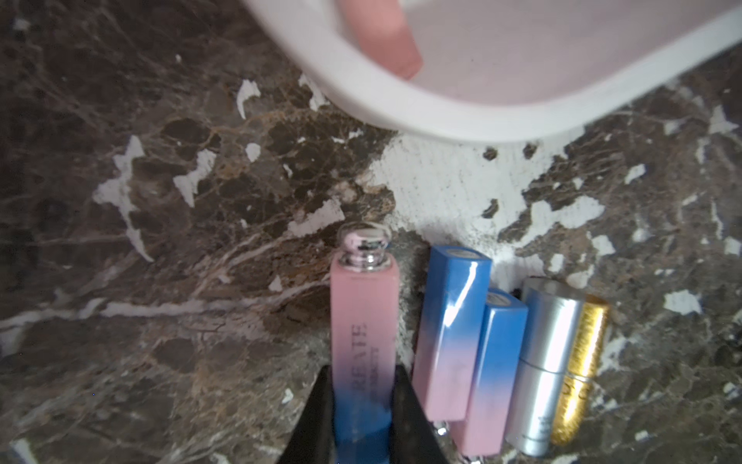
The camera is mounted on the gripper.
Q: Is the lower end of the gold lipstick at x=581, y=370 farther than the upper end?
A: yes
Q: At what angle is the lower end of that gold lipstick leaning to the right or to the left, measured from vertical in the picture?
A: left by 14°
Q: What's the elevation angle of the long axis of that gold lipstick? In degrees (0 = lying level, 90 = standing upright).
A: 1°
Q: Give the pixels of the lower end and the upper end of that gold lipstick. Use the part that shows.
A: x=561, y=448 and x=599, y=297
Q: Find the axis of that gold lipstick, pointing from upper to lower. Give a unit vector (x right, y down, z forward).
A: x=-0.10, y=0.98, z=0.18
